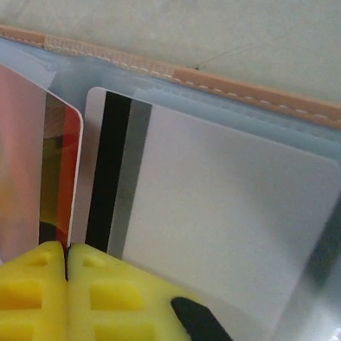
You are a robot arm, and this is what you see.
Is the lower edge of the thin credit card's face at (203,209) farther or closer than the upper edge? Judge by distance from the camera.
farther

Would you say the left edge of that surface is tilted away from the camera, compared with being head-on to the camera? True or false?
true

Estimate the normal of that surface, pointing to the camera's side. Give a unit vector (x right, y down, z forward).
x=-0.48, y=0.24, z=-0.85

